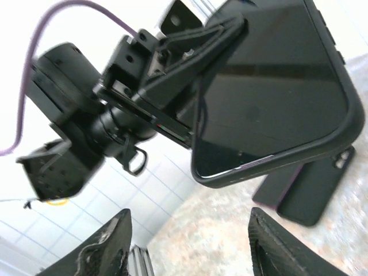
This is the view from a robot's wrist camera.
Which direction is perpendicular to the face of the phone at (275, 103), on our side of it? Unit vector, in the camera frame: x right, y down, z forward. x=-0.74, y=-0.42, z=-0.52
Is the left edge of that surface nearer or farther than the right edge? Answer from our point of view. Farther.
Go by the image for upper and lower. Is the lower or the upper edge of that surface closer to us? Lower.
